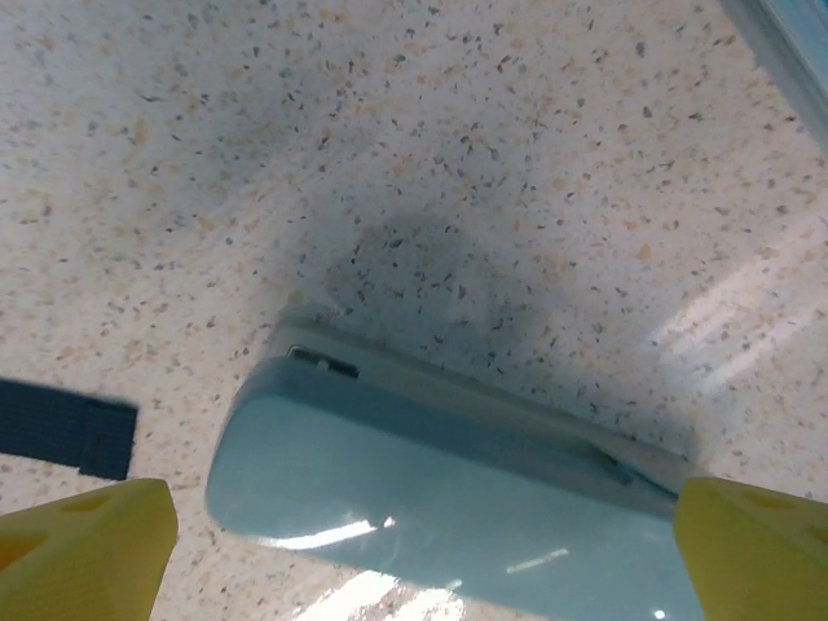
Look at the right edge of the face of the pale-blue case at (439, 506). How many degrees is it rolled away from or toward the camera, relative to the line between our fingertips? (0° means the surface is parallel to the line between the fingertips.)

Away from the camera by 4 degrees

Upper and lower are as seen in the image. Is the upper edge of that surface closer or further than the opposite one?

Closer

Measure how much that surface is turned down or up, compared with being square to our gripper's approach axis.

Up by 16 degrees

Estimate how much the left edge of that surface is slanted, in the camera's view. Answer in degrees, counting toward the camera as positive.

7

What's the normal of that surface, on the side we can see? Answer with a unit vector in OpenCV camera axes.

[0.06, 0.16, -0.98]

